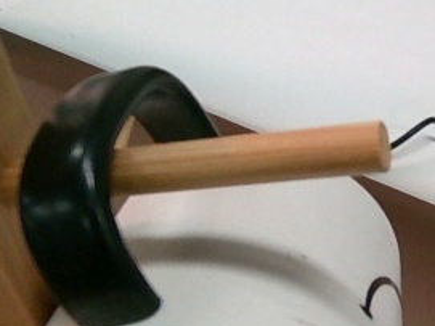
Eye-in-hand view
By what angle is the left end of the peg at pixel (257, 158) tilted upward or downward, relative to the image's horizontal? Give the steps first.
Ends: left (111, 174); right (388, 144)
Result: Down by 6°.
